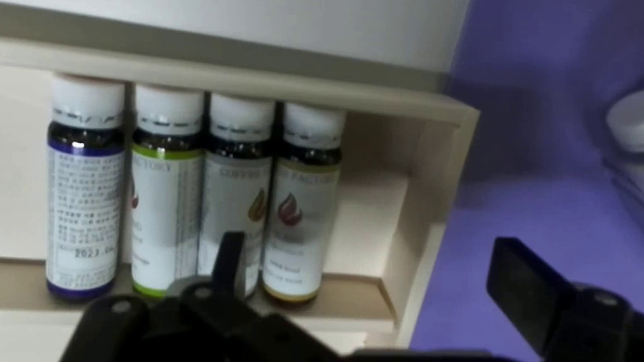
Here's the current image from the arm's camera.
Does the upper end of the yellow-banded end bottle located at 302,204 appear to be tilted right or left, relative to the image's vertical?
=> Right.
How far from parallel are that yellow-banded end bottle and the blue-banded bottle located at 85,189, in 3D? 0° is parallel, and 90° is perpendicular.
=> 6°.
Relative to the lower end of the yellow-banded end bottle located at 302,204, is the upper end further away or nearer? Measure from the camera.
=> Nearer.
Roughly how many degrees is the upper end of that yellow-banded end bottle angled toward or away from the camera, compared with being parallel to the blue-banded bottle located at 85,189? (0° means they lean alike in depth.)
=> 5° toward.
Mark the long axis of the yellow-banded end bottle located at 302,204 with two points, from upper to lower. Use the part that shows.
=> 317,106 and 287,302
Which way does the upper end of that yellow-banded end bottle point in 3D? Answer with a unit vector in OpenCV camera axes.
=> [0.15, -0.93, -0.32]
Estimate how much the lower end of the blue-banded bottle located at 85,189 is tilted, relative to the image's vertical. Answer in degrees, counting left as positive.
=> 3
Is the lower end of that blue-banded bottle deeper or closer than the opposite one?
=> Deeper.
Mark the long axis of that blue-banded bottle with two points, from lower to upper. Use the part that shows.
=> 78,301 and 91,77
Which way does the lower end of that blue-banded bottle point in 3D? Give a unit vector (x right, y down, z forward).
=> [-0.20, 0.95, 0.23]
